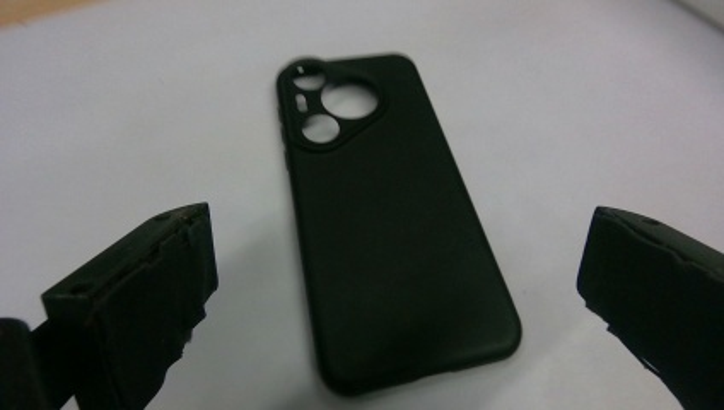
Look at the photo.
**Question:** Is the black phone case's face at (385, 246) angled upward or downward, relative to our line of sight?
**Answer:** up

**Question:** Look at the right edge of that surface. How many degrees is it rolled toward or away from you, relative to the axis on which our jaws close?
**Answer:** 3 degrees away

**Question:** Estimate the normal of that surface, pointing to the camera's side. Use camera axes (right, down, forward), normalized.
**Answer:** (0.06, -0.48, -0.87)

